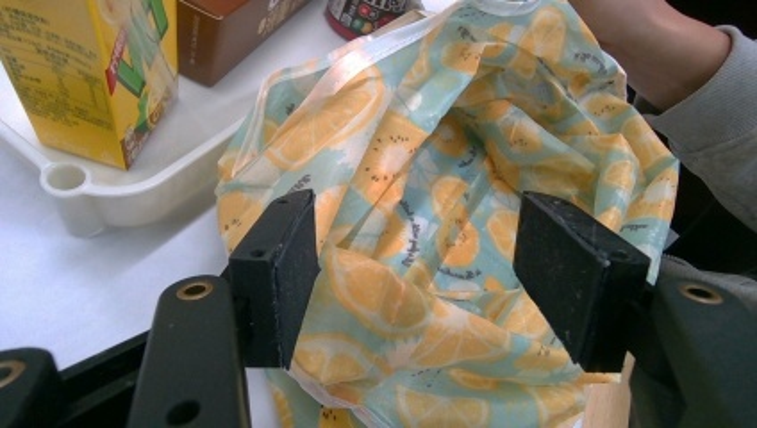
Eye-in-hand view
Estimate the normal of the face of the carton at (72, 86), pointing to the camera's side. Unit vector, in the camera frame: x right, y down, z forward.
(-0.10, 0.79, -0.61)
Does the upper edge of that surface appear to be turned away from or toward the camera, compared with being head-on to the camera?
toward
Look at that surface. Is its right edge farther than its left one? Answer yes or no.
no
